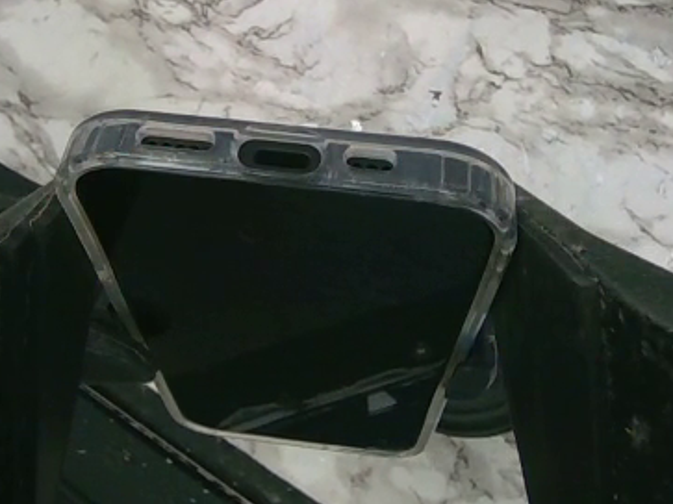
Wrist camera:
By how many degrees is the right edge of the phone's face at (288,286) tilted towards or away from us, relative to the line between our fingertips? 7° towards us
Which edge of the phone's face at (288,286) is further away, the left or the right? the left edge
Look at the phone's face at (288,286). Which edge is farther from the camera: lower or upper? the lower edge
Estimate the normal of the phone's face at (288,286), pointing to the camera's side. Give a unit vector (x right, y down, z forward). x=-0.11, y=0.85, z=-0.52
